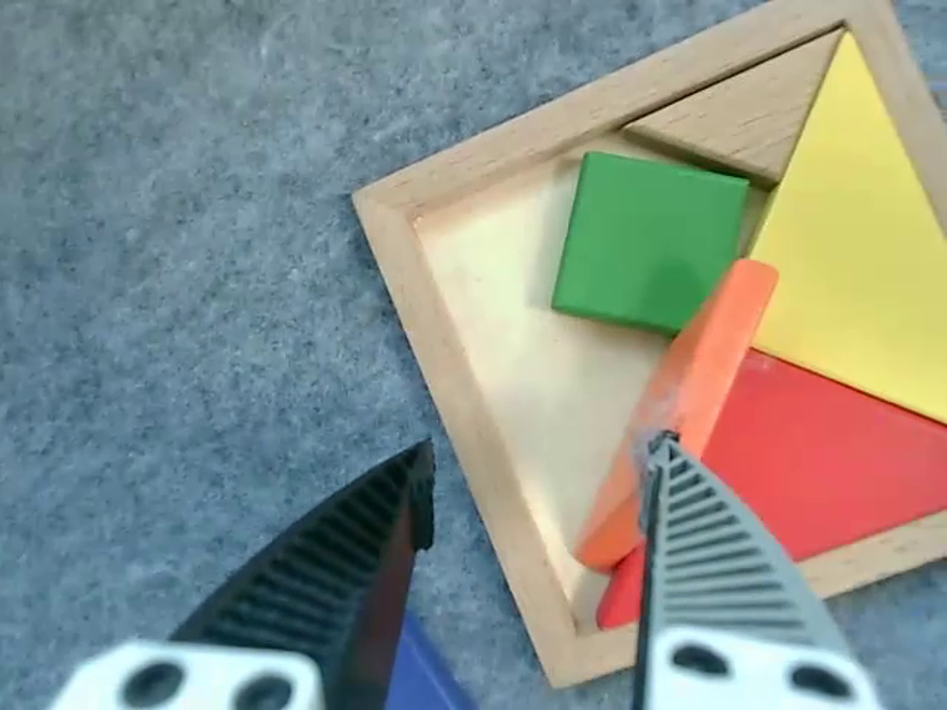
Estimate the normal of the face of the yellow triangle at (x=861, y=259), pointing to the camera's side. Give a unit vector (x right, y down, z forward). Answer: x=-0.11, y=-0.01, z=-0.99
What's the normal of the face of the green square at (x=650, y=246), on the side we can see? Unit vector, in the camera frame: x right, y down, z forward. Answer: x=-0.16, y=0.03, z=-0.99
